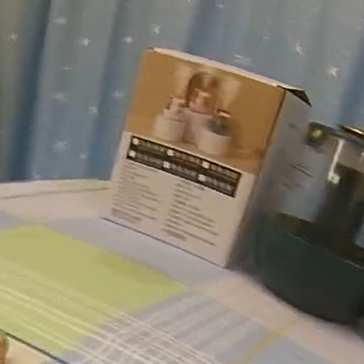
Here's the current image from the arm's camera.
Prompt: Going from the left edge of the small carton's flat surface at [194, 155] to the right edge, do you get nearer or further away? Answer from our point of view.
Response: nearer

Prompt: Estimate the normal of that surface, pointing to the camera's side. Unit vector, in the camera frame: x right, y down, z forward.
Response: [-0.37, 0.01, -0.93]

